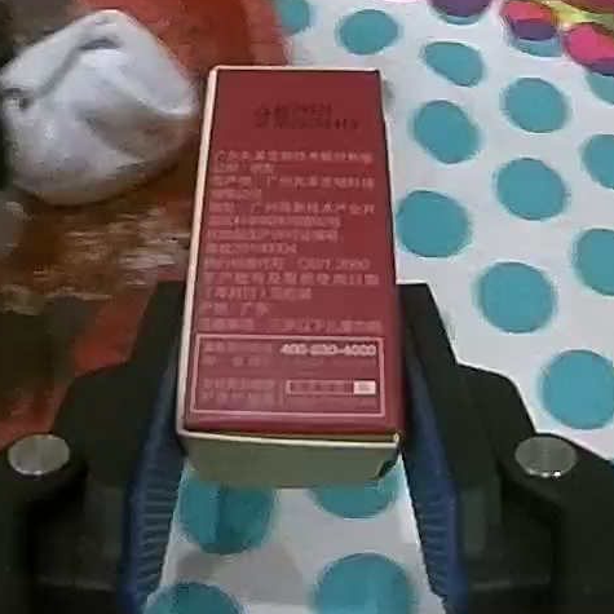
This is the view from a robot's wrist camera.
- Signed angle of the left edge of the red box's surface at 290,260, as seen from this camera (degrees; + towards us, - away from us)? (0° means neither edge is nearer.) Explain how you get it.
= Normal (right, down, forward): x=0.03, y=-0.39, z=-0.92
Result: 1
